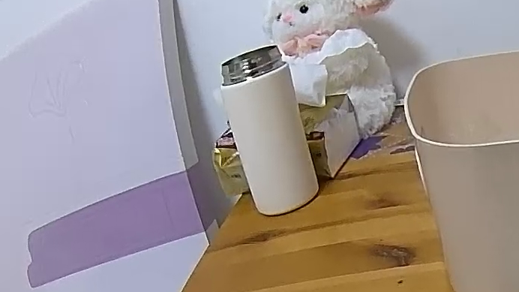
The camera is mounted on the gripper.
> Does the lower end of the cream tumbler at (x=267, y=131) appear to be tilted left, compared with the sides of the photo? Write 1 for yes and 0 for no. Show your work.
Ends: lower (x=288, y=211); upper (x=249, y=51)
Result: 0
